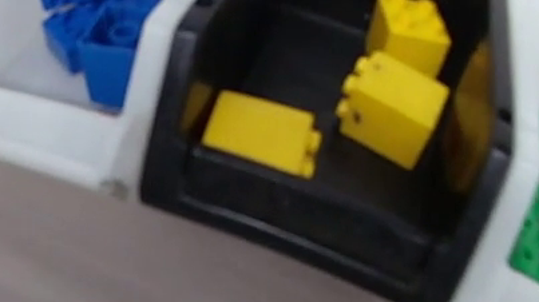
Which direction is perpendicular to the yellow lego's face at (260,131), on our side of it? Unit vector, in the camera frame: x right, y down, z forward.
(0.14, -0.57, -0.81)
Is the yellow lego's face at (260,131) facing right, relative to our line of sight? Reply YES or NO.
YES
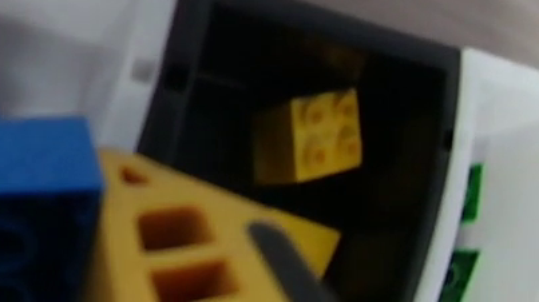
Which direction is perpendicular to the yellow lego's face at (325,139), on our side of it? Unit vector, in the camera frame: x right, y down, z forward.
(0.38, 0.04, -0.92)
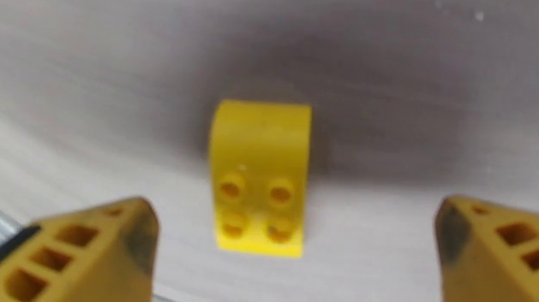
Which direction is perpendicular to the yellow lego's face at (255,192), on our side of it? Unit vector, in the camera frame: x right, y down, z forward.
(-0.14, 0.34, -0.93)
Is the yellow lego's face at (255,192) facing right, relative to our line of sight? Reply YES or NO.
NO
